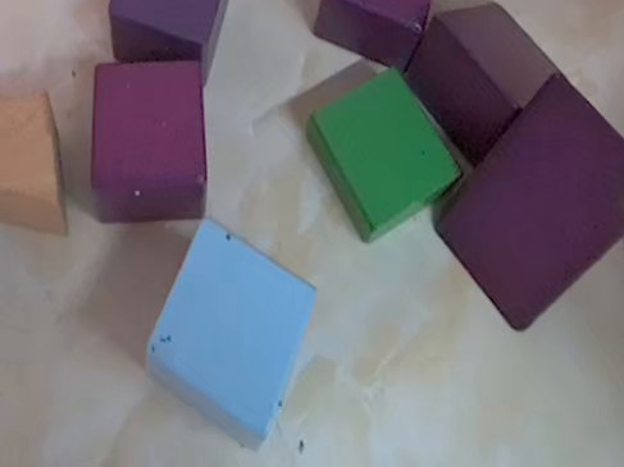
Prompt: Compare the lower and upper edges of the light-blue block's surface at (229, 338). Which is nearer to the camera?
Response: The lower edge.

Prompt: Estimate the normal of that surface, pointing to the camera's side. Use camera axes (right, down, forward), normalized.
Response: (0.10, -0.22, -0.97)

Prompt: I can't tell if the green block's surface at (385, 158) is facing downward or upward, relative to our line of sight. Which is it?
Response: Upward.

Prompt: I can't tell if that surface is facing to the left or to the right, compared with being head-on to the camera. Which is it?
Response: To the right.

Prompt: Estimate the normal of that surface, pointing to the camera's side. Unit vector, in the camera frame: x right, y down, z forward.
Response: (0.08, -0.21, -0.98)

